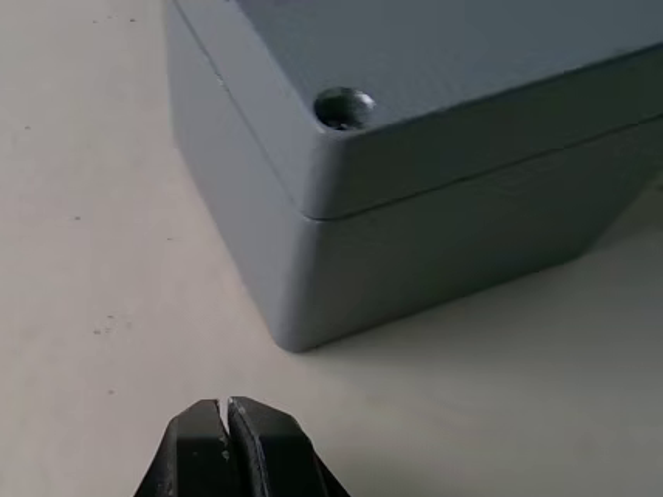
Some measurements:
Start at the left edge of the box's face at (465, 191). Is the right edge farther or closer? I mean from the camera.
Farther
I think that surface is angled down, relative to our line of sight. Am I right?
Yes
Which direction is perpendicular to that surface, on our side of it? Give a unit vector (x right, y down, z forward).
[0.41, 0.76, -0.49]
